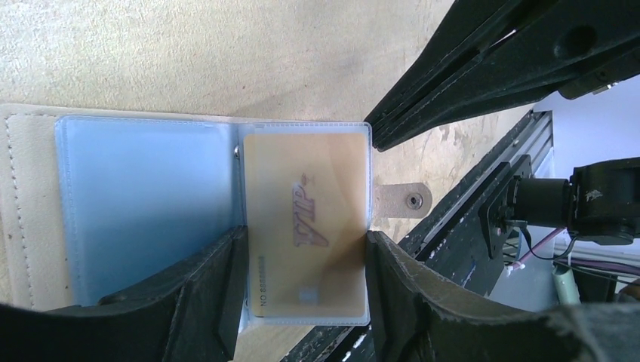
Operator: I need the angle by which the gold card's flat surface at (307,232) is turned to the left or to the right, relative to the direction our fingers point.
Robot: to the left by 3 degrees
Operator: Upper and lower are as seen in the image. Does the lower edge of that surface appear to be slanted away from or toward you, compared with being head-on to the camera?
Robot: away from me
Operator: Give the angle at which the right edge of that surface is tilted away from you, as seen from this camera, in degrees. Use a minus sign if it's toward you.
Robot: -4
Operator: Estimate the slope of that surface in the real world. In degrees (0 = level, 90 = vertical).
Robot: 47 degrees
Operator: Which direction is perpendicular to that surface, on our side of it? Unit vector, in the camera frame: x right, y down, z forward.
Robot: [-0.04, 0.07, -1.00]
